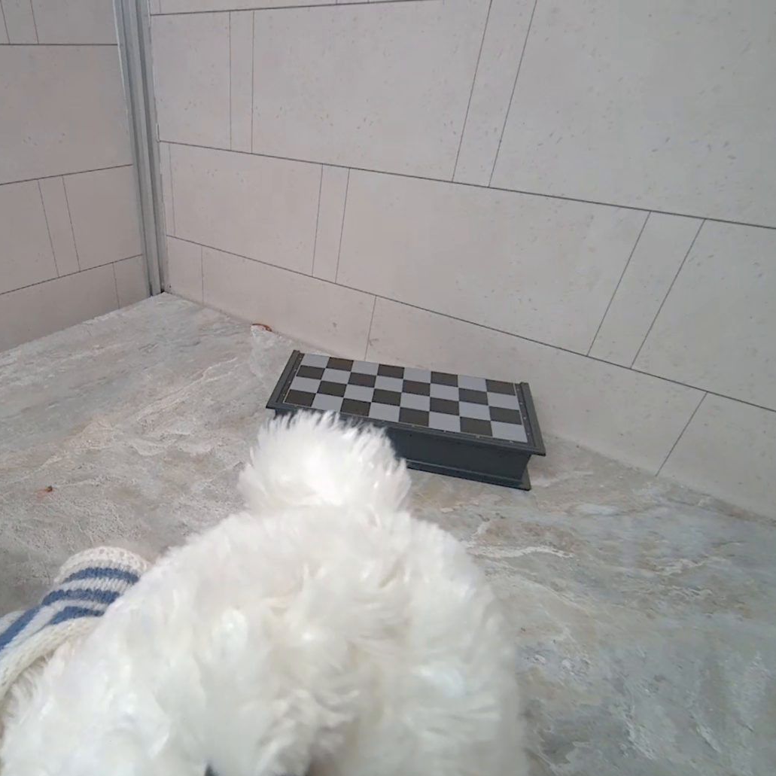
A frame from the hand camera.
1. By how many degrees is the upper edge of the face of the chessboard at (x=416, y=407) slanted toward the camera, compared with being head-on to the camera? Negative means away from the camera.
-60
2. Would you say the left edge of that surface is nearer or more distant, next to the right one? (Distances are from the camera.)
Nearer
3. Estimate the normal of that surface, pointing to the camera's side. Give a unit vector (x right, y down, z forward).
[0.15, -0.87, -0.47]
